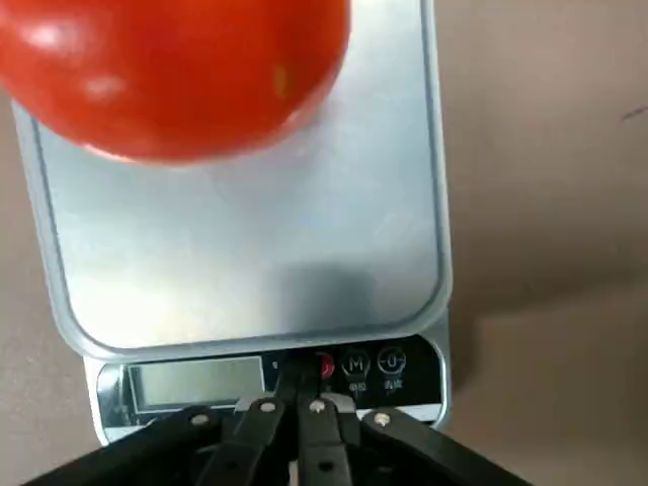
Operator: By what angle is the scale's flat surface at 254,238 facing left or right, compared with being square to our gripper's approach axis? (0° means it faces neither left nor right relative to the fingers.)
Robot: right by 2°
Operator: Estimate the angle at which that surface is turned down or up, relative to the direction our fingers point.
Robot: up by 1°
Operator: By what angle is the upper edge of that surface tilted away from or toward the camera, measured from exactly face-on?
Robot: toward by 5°
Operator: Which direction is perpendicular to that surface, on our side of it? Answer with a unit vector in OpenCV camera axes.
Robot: x=0.01, y=0.10, z=-1.00
